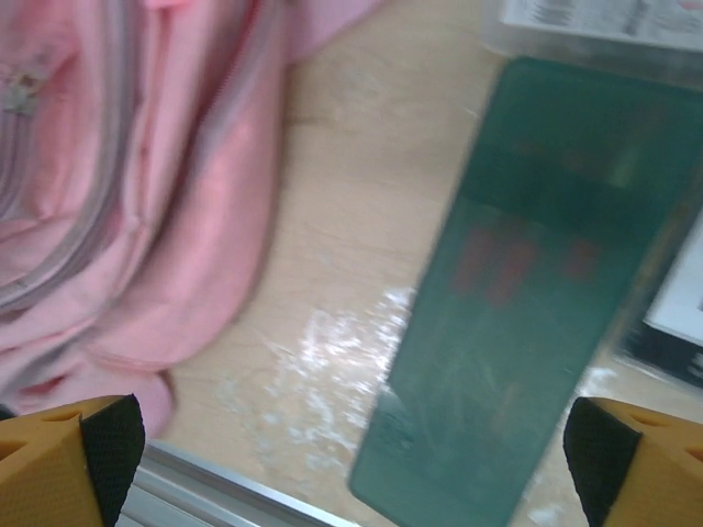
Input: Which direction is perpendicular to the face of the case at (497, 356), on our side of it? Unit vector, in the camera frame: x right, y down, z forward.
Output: [-0.41, 0.09, -0.91]
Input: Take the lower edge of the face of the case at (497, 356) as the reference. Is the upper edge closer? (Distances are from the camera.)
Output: yes
